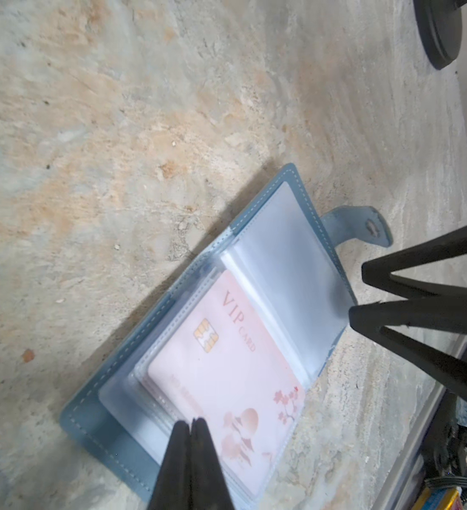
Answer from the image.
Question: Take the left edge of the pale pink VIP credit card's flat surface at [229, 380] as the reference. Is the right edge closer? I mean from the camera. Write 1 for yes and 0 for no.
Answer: 0

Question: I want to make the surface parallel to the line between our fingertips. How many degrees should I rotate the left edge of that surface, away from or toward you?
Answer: turn it 33° away from me

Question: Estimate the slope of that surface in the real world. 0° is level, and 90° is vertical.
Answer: 1°

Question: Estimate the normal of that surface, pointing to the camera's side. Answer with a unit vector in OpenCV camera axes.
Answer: (0.68, -0.07, -0.73)

